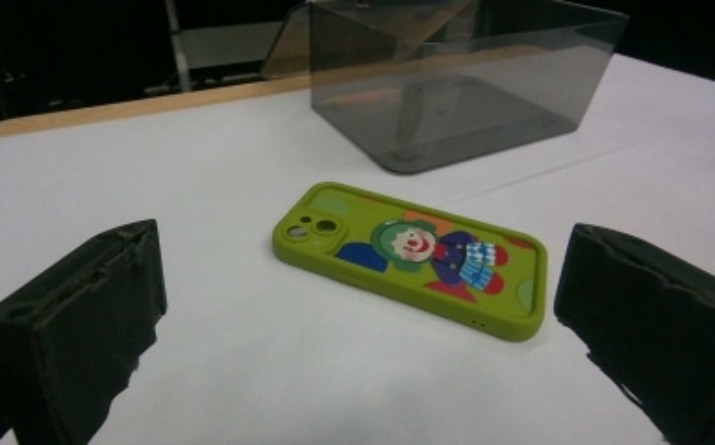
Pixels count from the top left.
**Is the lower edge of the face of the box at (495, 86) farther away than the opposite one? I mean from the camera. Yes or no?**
Yes.

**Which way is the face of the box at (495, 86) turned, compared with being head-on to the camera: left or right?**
Right.

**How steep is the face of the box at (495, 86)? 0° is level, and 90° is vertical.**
90°.

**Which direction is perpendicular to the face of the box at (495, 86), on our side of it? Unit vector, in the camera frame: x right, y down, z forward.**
[0.50, 0.56, -0.65]

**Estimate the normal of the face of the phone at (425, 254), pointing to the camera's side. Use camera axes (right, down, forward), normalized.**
[0.08, -0.78, -0.62]

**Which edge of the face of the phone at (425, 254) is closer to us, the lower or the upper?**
Lower.

